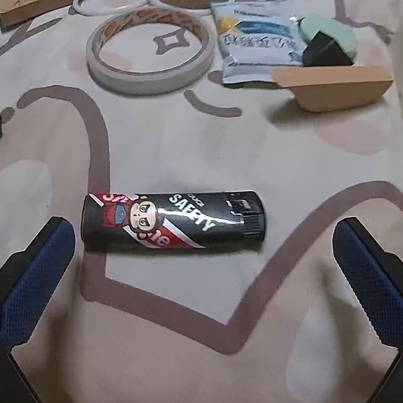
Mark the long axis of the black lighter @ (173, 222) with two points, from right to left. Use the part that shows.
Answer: (265, 219) and (81, 220)
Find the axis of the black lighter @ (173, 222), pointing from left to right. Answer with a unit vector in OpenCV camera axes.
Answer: [1.00, -0.02, 0.04]
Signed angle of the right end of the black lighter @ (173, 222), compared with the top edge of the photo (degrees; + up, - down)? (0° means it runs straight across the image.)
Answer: 0
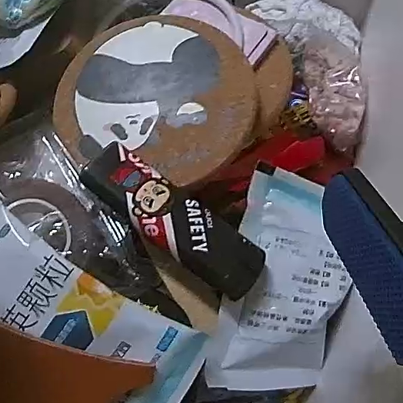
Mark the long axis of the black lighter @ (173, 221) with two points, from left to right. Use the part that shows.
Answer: (93, 156) and (254, 283)
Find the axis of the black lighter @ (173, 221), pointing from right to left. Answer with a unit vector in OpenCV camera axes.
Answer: [-0.78, -0.62, 0.05]
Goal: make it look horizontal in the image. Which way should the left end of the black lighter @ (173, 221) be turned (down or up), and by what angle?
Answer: Turn it down by 39°.
